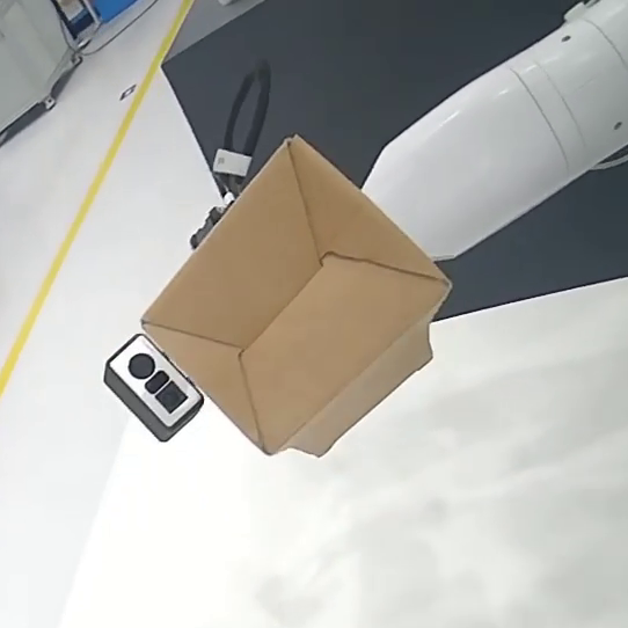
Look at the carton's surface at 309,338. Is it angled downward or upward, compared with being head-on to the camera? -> upward
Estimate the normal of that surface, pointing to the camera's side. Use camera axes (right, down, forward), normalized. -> (-0.11, -0.18, -0.98)
